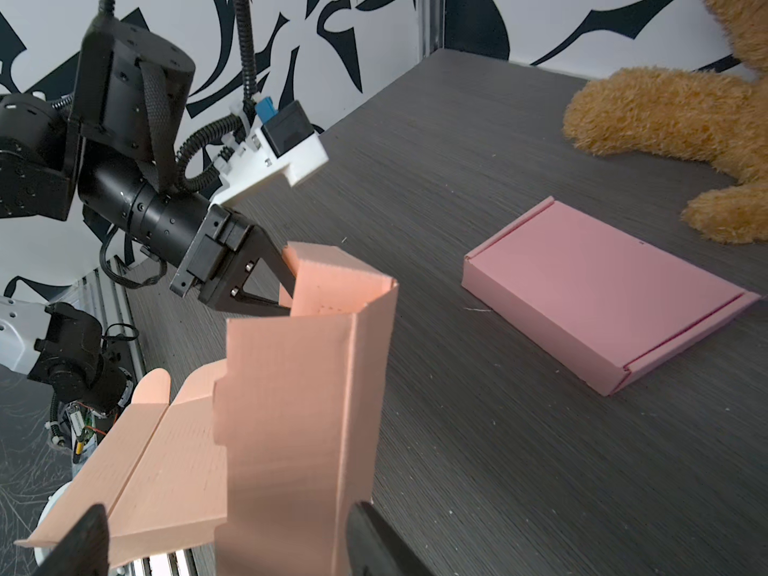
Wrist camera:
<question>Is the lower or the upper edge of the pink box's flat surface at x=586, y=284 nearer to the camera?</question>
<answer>The lower edge</answer>
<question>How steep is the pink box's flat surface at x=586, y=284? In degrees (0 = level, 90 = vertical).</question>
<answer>2 deg</answer>
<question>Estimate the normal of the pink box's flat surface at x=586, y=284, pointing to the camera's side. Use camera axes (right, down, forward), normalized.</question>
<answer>(-0.12, -0.60, -0.79)</answer>
